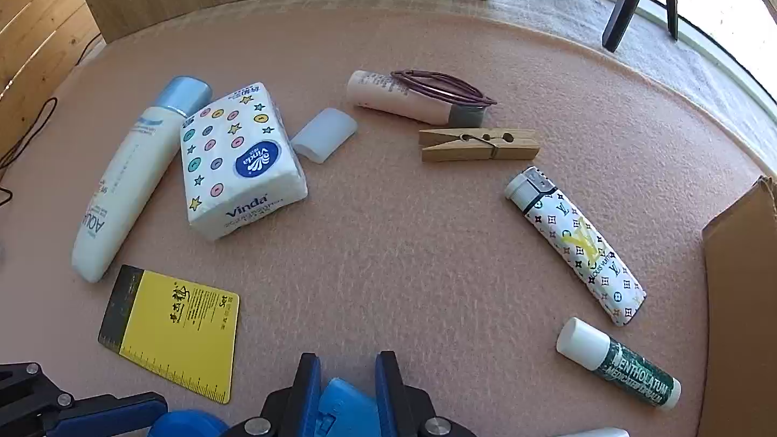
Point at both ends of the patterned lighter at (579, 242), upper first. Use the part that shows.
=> (516, 175) and (634, 315)
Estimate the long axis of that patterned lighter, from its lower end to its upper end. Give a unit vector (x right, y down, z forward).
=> (-0.61, -0.68, 0.40)
